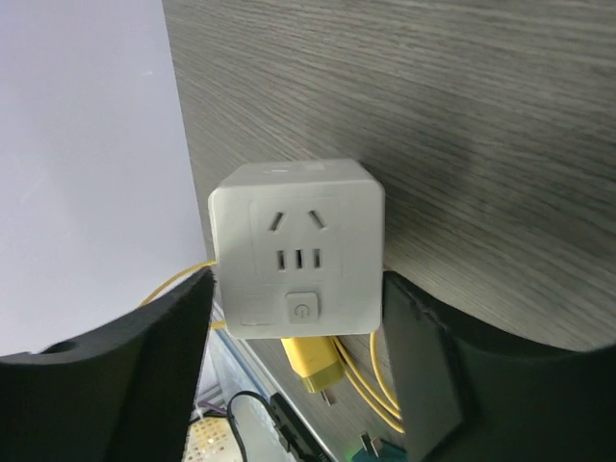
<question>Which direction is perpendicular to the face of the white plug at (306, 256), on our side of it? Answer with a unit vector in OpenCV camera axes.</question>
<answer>x=-0.05, y=0.30, z=-0.95</answer>
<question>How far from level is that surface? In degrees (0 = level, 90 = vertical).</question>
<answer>52°</answer>
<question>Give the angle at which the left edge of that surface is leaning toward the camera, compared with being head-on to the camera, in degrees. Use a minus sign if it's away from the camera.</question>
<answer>-3</answer>
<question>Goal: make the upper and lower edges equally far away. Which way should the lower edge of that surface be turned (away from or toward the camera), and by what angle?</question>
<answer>Turn it toward the camera by 21°</answer>
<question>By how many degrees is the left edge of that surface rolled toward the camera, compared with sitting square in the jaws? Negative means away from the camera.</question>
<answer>-3</answer>
